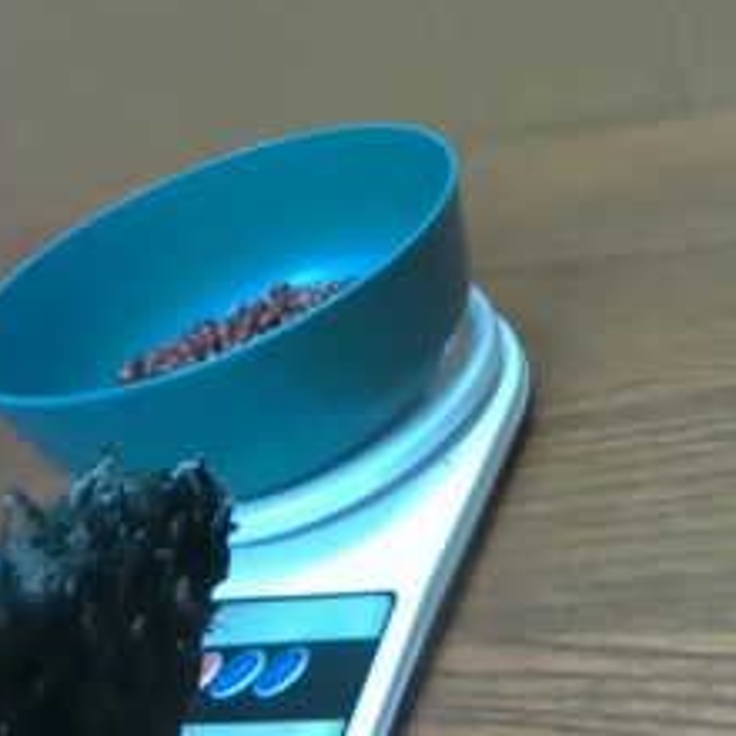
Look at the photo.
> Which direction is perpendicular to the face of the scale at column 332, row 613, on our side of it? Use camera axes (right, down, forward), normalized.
[-0.39, -0.71, -0.58]
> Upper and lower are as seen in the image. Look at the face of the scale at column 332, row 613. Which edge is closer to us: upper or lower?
lower
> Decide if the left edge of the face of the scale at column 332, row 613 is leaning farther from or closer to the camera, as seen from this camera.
farther
